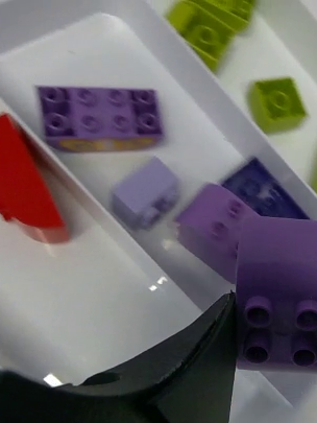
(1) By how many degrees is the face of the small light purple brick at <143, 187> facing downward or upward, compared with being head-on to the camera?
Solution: up by 22°
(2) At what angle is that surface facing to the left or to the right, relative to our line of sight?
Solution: right by 4°
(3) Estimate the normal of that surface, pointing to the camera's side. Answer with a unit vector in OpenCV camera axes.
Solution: [0.10, -0.33, -0.94]
